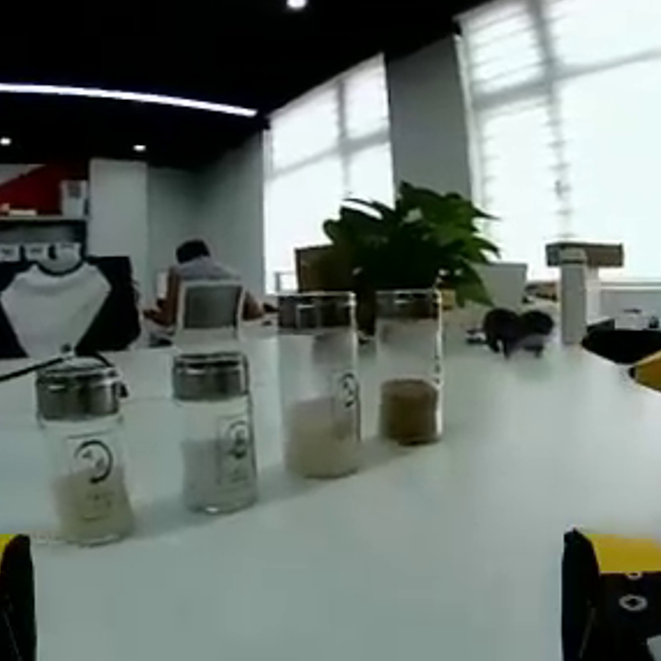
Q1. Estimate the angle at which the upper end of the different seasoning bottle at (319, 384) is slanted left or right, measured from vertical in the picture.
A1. Left by 3 deg.

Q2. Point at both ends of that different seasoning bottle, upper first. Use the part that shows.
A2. (313, 292) and (325, 476)

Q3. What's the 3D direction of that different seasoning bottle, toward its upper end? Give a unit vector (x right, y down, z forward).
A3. [-0.06, -1.00, -0.05]

